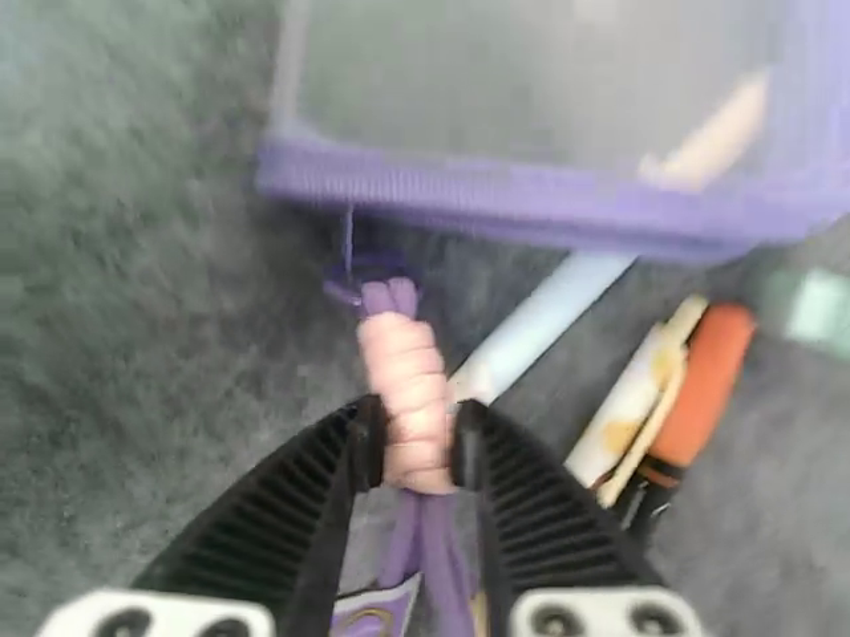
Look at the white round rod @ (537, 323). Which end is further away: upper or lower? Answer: Upper.
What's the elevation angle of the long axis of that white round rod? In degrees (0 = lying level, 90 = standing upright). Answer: 4°.
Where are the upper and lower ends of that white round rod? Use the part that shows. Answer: (619, 240) and (458, 402)
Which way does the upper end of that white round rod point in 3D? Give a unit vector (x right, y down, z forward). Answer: [0.71, -0.70, 0.08]
